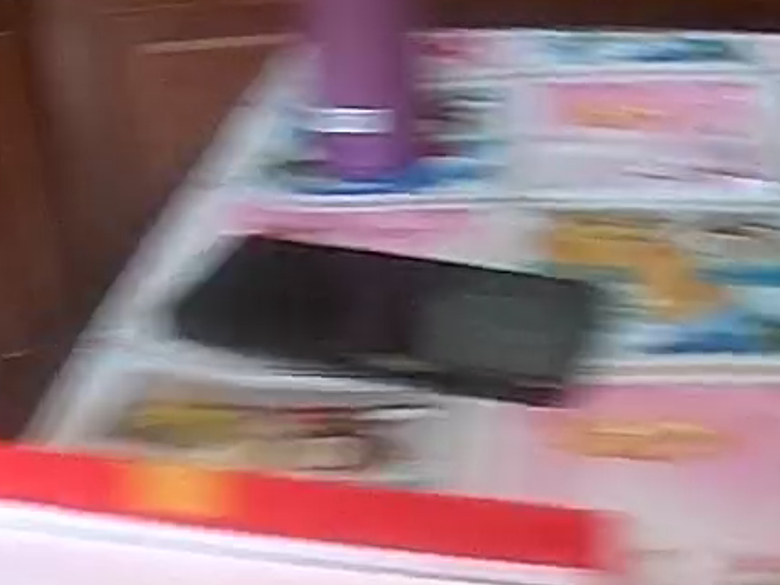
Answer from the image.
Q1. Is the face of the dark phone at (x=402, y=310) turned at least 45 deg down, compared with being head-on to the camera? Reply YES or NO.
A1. NO

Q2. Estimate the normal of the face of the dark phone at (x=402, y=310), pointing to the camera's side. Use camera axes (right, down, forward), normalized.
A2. x=-0.03, y=-0.86, z=-0.52

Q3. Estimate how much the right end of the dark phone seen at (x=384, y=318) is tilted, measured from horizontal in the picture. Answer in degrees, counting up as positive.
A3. -9

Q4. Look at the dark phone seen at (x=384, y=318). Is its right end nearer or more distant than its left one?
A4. nearer

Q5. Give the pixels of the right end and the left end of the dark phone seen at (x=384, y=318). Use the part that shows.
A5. (x=598, y=353) and (x=170, y=286)

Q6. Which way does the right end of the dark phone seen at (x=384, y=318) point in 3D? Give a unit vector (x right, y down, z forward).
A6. x=0.94, y=0.15, z=-0.31

